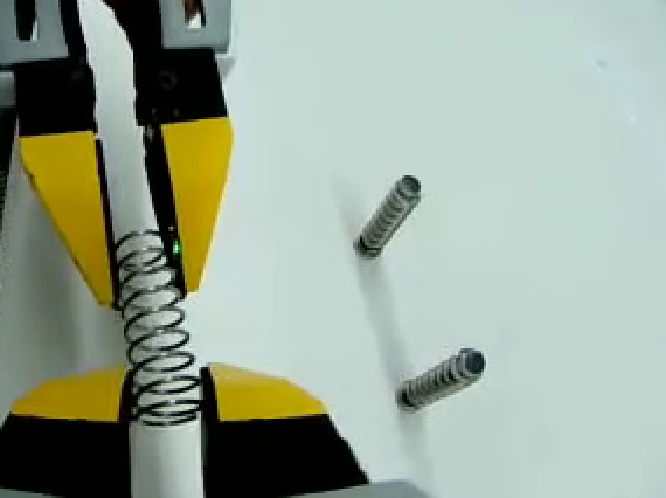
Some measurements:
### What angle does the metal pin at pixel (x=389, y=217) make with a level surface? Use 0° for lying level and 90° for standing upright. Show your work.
Ends: upper (x=415, y=178); lower (x=362, y=254)
Axis, lower to upper (right, down, forward): (0.30, -0.48, -0.82)
Up: (0.30, -0.47, -0.83)
Result: 90 degrees

